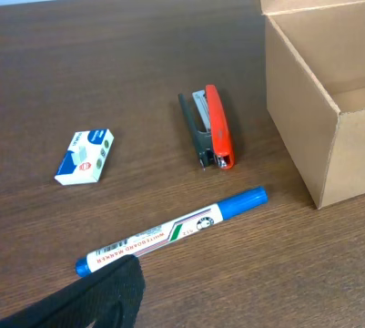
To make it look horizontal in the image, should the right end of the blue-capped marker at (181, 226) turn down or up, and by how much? Turn it down by 21°
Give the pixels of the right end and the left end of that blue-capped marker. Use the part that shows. (266, 193) and (75, 268)
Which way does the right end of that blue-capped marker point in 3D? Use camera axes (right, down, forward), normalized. [0.94, -0.33, 0.00]
